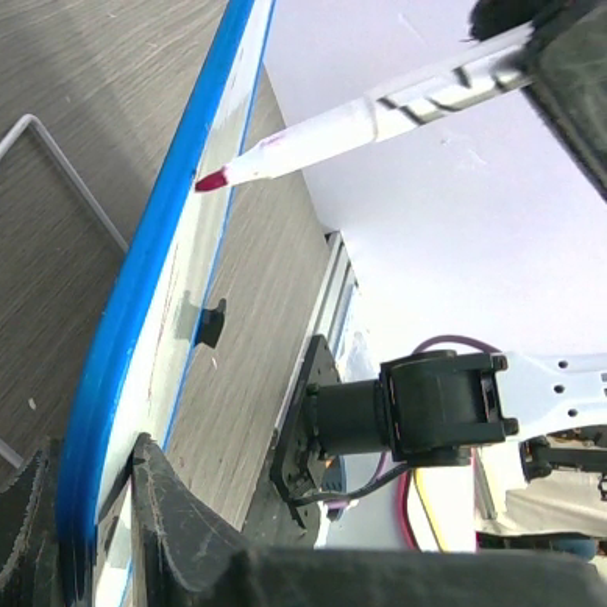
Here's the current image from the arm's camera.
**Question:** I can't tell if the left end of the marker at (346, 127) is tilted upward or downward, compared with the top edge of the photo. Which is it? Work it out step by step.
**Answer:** Ends: left (194, 188); right (537, 50)
Result: Down

